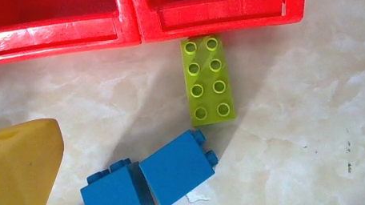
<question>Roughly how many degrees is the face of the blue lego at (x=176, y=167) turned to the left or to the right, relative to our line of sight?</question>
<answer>7 deg left</answer>
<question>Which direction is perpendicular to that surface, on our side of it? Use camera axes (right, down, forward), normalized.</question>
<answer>[-0.10, -0.09, -0.99]</answer>
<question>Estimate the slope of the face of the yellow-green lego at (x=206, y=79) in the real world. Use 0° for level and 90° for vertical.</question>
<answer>2 deg</answer>
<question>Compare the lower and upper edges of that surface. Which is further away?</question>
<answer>Upper</answer>
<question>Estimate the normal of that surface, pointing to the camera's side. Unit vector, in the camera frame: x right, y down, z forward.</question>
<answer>[-0.08, -0.10, -0.99]</answer>
